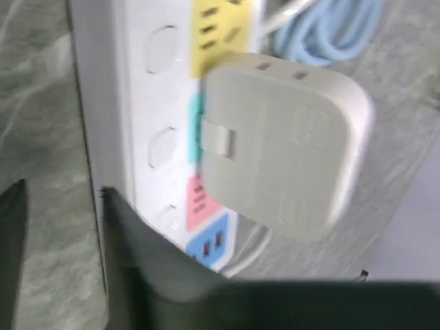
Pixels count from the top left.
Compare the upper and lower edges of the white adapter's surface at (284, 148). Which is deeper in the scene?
Lower

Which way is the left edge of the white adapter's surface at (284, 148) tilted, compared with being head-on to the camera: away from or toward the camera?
Away

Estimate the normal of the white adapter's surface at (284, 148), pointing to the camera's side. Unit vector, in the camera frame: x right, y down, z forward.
[-0.57, 0.43, -0.70]

